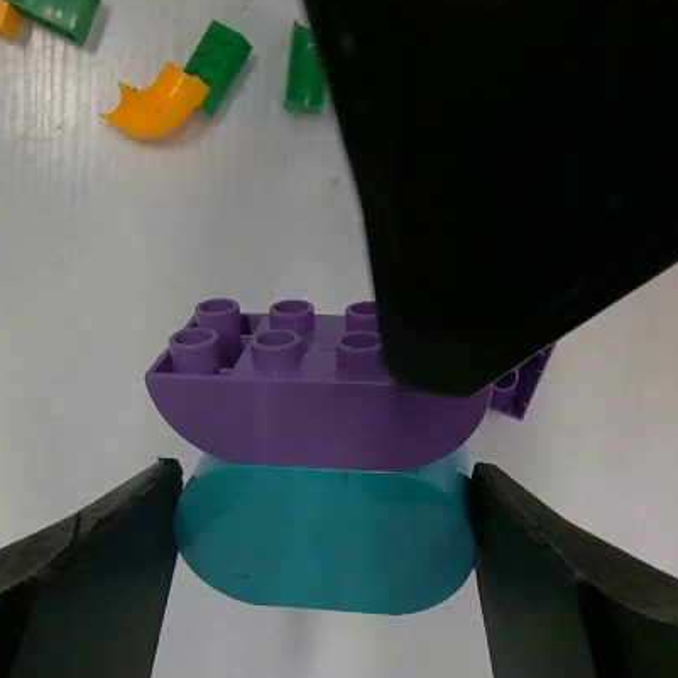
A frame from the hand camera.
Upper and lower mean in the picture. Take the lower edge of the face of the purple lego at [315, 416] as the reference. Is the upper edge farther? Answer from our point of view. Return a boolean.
False

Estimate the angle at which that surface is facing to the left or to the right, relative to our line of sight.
11 degrees left

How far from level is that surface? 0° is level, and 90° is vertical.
21 degrees

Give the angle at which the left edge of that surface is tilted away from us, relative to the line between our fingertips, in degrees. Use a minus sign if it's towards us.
6

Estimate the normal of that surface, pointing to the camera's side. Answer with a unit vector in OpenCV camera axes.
[-0.13, 0.39, -0.91]

